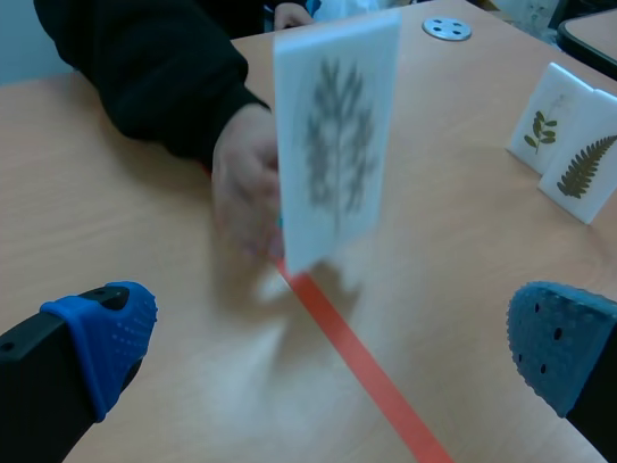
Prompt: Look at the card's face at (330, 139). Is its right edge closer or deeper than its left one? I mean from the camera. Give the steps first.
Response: Normal (right, down, forward): x=0.65, y=0.46, z=-0.61
Result: Deeper.

